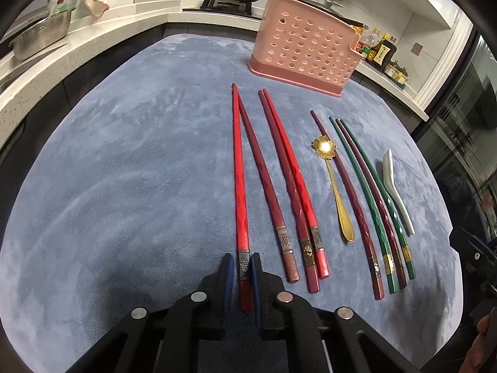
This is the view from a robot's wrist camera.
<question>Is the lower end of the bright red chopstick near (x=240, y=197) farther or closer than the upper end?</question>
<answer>Closer</answer>
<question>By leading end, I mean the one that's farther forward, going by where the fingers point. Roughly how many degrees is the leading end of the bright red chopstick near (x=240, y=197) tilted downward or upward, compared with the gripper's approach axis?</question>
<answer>47 degrees up</answer>
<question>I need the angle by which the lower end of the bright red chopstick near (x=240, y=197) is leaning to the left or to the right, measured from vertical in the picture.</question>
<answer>3 degrees right</answer>
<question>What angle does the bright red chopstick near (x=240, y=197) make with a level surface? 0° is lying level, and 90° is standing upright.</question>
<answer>0 degrees</answer>
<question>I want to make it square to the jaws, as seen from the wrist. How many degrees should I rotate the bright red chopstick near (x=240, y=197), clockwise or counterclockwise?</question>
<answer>Turn it 4 degrees CW</answer>
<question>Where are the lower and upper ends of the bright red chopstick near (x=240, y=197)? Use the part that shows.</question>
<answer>(x=246, y=312) and (x=235, y=83)</answer>
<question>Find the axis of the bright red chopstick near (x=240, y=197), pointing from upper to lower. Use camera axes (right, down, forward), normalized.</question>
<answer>(0.06, 0.83, -0.55)</answer>
